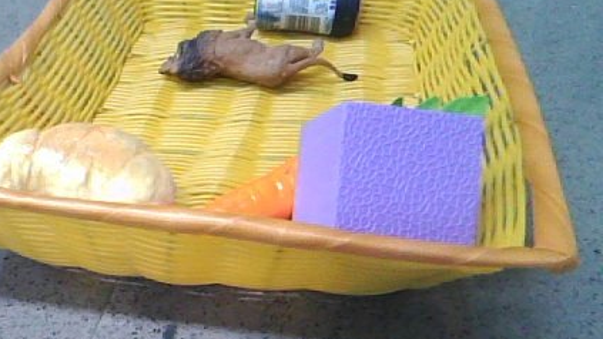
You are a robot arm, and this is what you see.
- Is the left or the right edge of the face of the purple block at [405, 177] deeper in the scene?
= the right edge
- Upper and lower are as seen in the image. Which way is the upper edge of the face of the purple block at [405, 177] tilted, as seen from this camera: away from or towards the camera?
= away from the camera
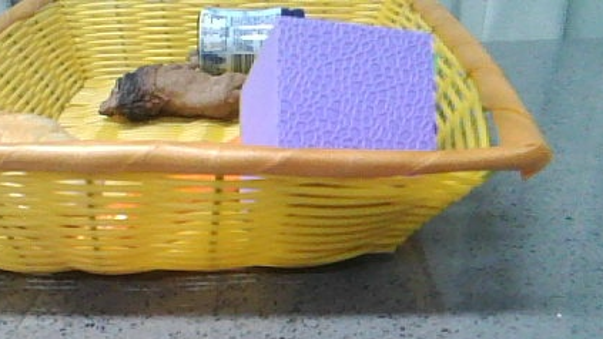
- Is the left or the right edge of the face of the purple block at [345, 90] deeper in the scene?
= the right edge
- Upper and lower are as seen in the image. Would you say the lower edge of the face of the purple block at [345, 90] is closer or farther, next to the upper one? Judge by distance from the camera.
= closer
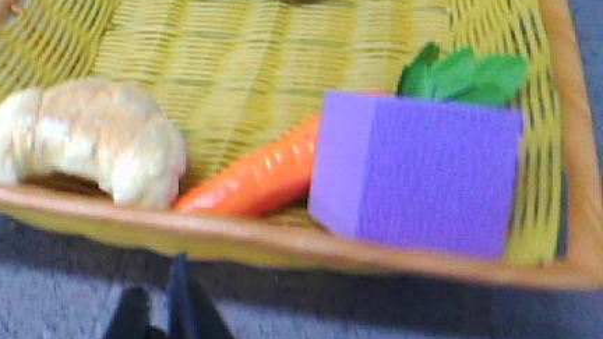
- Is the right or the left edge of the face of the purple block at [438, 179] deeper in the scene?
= the right edge
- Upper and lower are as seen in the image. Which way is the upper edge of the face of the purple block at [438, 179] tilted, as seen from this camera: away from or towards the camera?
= towards the camera
